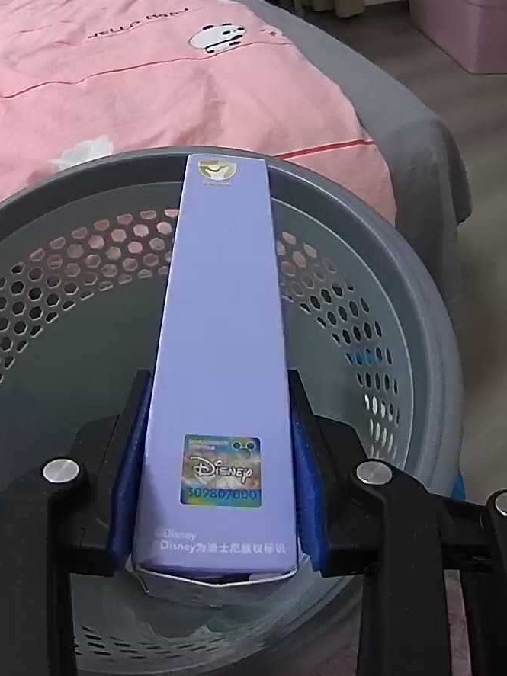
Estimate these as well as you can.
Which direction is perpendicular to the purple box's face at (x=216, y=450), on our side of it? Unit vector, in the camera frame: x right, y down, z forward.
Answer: (0.07, -0.64, -0.77)
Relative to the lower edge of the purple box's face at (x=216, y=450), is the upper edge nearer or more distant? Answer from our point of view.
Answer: more distant
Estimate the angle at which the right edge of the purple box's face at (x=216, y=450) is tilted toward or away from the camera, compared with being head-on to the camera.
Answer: 1° away
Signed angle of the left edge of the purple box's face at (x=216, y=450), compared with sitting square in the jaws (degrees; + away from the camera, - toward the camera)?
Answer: 0
